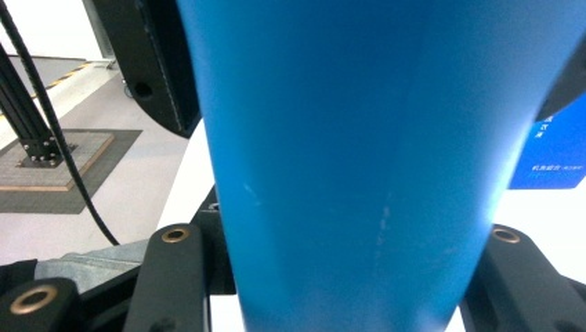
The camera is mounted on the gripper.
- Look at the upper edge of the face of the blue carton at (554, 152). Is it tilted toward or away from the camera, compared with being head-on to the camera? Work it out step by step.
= Normal (right, down, forward): x=0.02, y=0.64, z=-0.77
Result: Toward.
